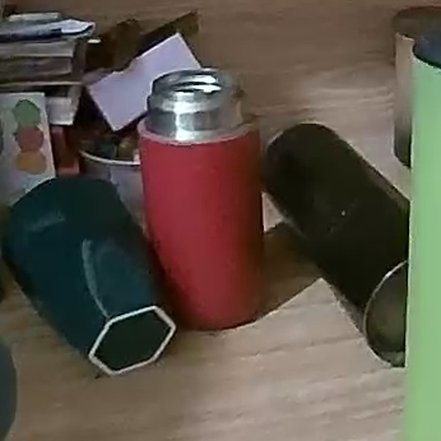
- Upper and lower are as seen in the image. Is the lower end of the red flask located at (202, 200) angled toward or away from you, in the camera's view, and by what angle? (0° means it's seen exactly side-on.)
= 23 degrees away
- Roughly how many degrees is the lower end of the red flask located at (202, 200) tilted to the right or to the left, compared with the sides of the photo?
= 6 degrees right
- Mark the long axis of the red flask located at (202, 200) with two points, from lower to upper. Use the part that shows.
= (217, 330) and (189, 70)
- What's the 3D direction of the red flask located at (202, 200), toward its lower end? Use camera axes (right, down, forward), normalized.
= [0.09, 0.91, 0.40]
